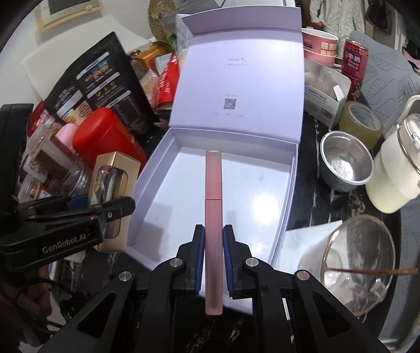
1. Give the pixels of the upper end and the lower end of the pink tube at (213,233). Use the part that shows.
(213,151) and (214,314)
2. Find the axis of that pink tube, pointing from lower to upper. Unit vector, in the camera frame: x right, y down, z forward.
[0.00, -0.95, 0.30]
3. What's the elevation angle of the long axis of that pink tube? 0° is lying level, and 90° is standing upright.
13 deg
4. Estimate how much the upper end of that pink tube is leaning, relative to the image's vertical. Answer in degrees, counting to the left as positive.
1
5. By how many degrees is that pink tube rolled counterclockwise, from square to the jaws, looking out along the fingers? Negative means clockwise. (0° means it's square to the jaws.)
1
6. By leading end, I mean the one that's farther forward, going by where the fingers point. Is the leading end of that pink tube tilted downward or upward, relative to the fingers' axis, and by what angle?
up by 60 deg
